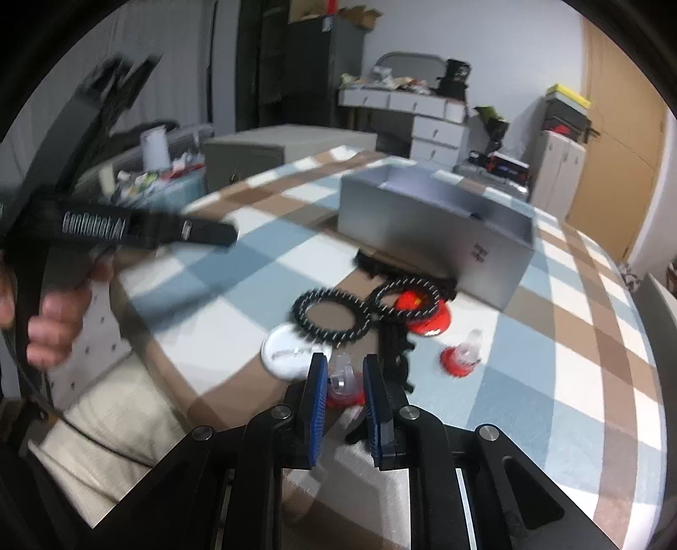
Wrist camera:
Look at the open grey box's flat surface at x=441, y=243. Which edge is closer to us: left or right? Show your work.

Normal (right, down, forward): [-0.61, 0.44, -0.66]
Result: The right edge.

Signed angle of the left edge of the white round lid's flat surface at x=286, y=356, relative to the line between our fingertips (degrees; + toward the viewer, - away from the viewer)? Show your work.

Normal (right, down, forward): [0.03, -0.80, -0.59]
Line between the fingertips: [1.00, 0.00, -0.03]
Result: 3

